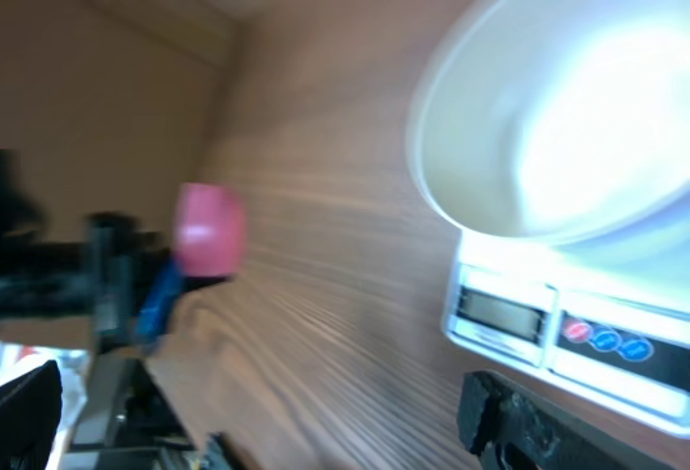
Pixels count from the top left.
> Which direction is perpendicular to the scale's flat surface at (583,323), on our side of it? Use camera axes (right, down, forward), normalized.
[-0.75, -0.11, -0.65]
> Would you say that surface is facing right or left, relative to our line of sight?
Left
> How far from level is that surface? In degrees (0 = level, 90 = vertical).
6°
